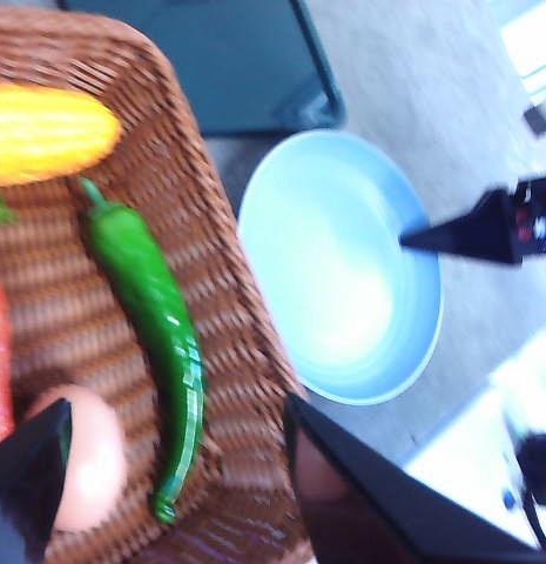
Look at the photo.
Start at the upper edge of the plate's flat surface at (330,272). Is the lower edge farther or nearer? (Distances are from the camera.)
nearer
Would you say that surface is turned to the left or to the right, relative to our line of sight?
right
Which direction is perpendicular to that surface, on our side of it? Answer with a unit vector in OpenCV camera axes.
x=0.66, y=-0.30, z=-0.68
